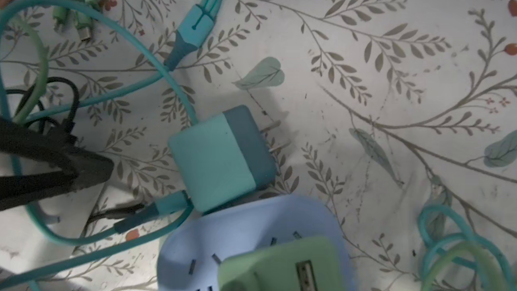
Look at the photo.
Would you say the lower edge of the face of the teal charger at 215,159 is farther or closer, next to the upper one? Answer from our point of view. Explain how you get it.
Normal (right, down, forward): x=-0.09, y=-0.23, z=-0.97
Result: closer
